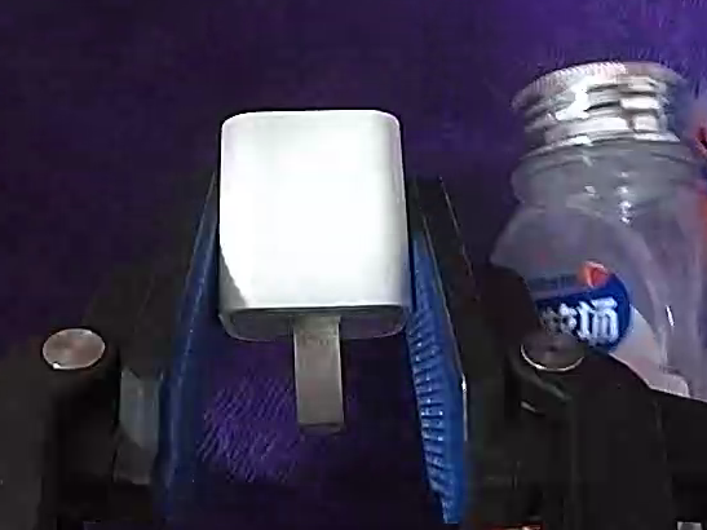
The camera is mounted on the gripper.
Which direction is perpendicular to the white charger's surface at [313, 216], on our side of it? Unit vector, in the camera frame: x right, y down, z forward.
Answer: [0.03, -0.24, -0.97]
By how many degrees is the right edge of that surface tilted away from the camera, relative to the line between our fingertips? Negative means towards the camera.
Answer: -1
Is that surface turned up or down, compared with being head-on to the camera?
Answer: up
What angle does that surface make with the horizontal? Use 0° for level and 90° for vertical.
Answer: 4 degrees
